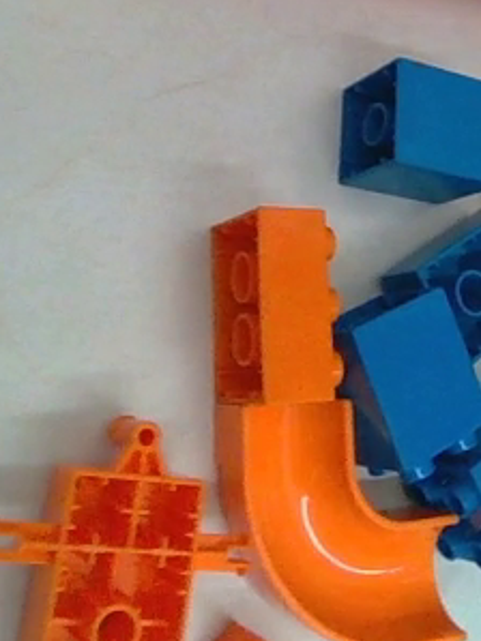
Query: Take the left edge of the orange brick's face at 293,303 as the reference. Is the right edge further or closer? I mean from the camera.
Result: further
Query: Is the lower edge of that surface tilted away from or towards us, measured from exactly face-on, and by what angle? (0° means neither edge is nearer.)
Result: towards us by 5 degrees
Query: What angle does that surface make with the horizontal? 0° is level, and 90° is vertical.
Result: 2 degrees
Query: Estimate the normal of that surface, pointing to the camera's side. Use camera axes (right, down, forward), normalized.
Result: (0.38, -0.06, -0.92)
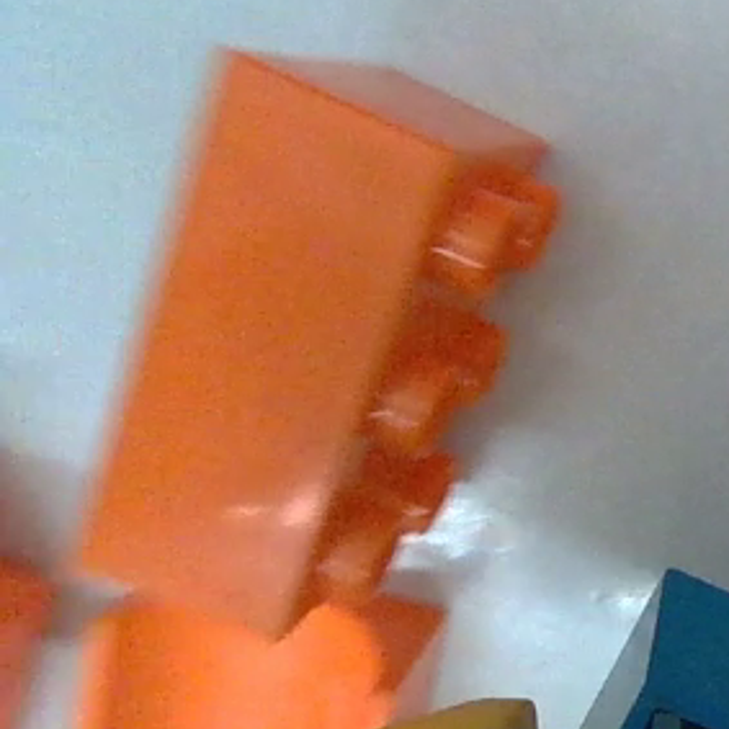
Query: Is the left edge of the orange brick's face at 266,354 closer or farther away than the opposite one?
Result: farther away
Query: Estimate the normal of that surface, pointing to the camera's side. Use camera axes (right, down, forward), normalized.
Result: (-0.39, 0.23, -0.89)
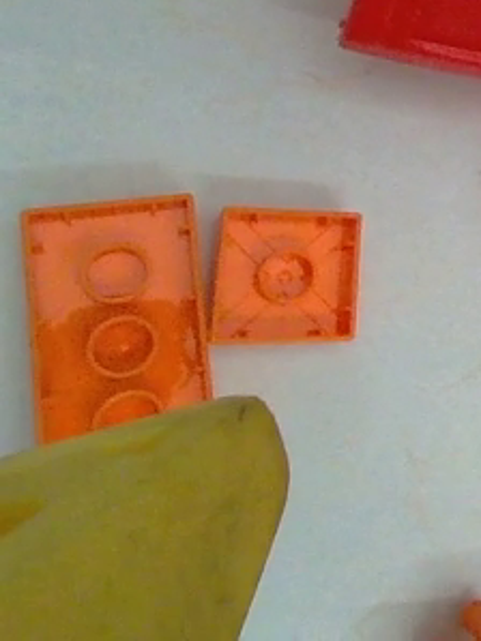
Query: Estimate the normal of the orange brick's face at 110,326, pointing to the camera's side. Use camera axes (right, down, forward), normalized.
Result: (0.11, -0.03, -0.99)
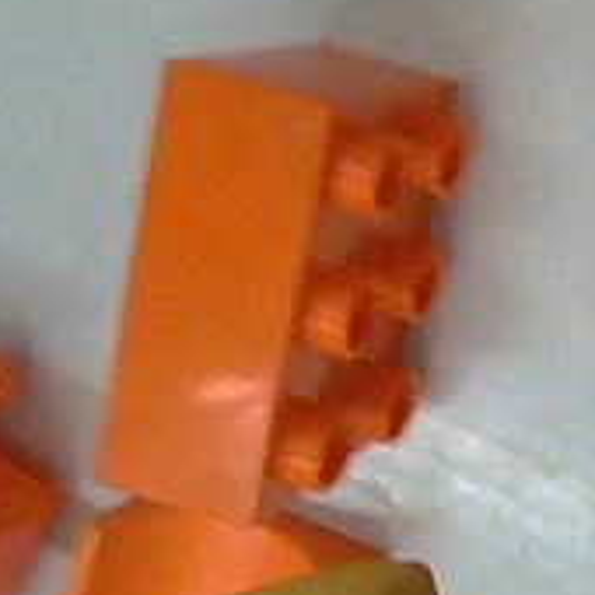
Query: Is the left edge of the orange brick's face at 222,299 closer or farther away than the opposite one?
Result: farther away
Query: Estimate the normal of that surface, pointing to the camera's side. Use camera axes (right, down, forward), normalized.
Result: (-0.51, 0.20, -0.84)
